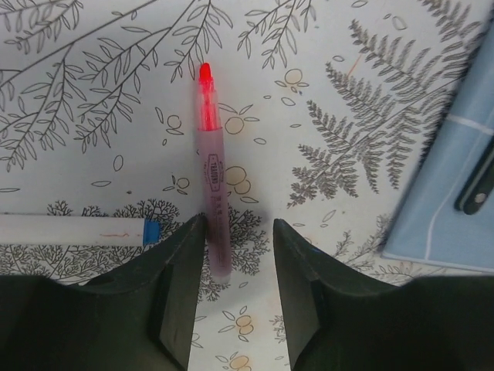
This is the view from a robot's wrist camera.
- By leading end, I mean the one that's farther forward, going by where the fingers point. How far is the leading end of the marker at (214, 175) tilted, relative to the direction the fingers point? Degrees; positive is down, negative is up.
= -65
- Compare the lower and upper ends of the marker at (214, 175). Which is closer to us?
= Upper
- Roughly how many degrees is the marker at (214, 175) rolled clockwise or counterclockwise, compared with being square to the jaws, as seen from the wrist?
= Counterclockwise by 2°
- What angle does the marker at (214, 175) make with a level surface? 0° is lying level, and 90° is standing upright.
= 1°
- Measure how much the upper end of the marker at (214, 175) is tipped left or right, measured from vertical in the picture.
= Left by 4°
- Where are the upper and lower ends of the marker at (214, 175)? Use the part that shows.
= (205, 63) and (222, 284)
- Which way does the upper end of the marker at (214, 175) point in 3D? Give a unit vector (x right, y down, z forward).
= x=-0.03, y=-0.91, z=-0.41
